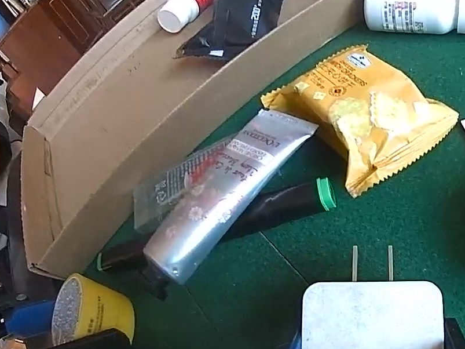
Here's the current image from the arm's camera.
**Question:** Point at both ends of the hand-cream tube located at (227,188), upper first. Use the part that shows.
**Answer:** (299,108) and (162,273)

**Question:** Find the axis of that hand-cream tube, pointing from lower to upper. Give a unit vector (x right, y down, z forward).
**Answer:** [0.63, -0.72, 0.30]

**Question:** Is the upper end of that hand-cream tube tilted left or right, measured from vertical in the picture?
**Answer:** Right

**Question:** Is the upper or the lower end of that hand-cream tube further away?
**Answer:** Upper

